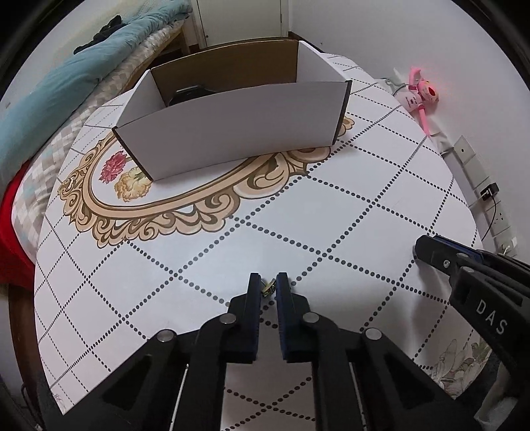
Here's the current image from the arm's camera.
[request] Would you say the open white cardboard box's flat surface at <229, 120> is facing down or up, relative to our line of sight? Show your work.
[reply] Normal (right, down, forward): x=0.19, y=0.88, z=-0.44
Result: down
